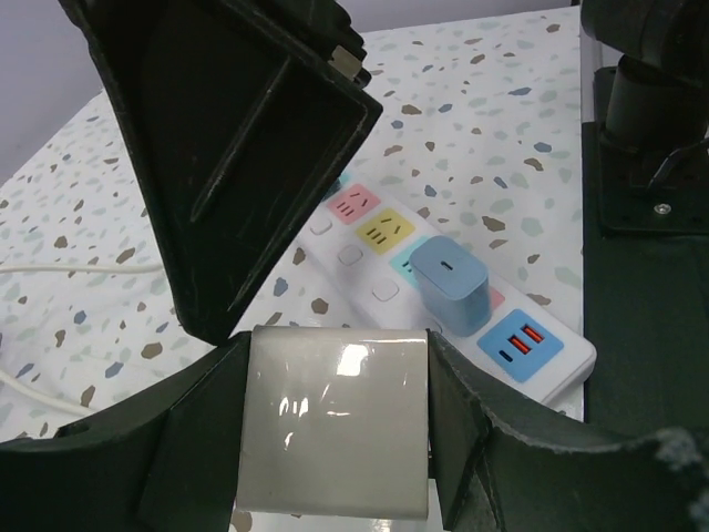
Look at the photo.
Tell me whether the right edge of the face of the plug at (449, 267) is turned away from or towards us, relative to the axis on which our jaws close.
Towards.

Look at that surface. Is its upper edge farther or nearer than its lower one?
Farther.

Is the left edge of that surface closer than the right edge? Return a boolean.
False

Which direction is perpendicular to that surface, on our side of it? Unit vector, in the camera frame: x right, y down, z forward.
[-0.31, -0.55, -0.77]

